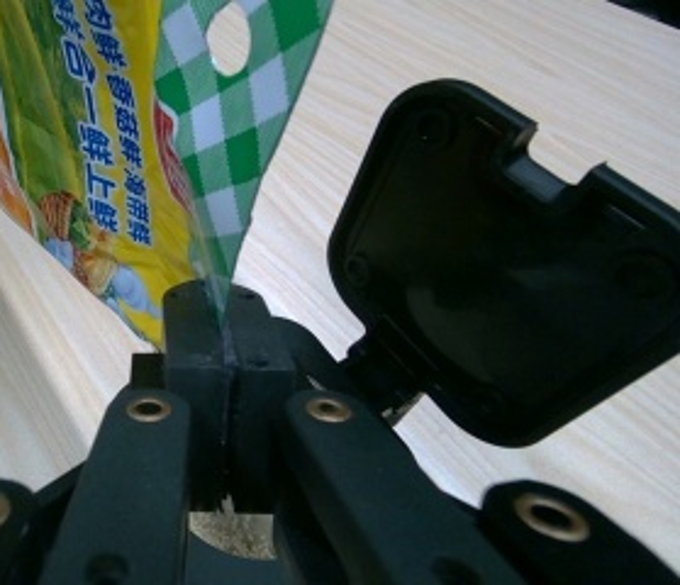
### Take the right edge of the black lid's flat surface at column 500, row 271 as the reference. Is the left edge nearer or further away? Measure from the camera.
further away

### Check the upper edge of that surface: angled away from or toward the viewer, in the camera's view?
toward the viewer

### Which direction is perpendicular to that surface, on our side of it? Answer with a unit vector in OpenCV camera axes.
x=-0.73, y=0.36, z=-0.58

